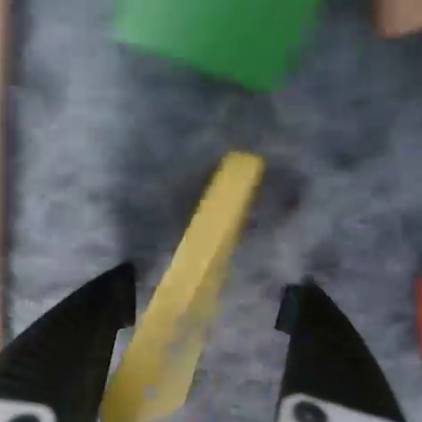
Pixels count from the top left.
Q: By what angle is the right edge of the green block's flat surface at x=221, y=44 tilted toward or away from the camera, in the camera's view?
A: 3 deg away
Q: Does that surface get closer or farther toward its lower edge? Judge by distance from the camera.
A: farther
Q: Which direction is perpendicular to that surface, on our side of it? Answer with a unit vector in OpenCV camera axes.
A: (0.03, 0.53, -0.85)
